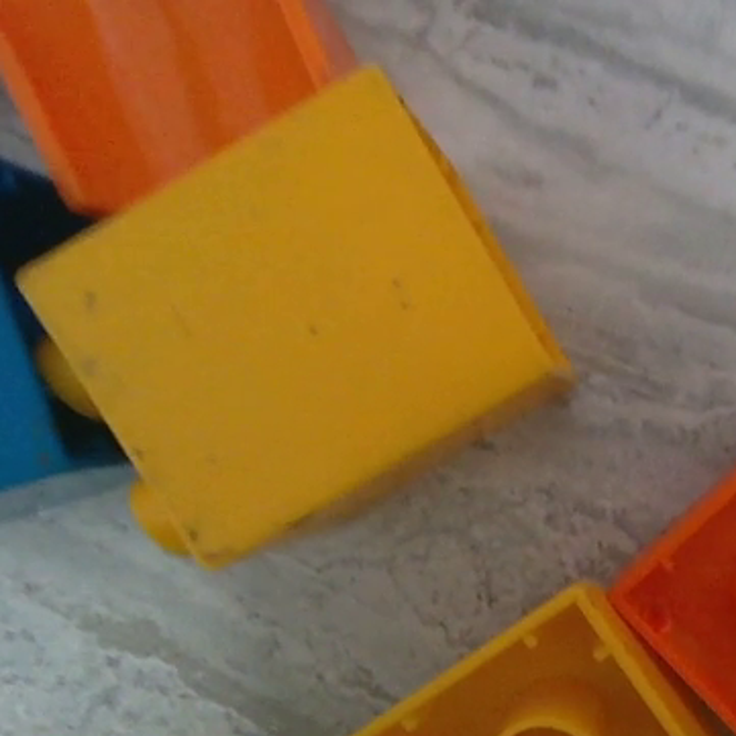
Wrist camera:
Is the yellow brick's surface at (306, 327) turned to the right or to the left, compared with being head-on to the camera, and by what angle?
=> left by 22°
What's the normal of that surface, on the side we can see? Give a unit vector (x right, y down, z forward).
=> [-0.31, -0.05, -0.95]
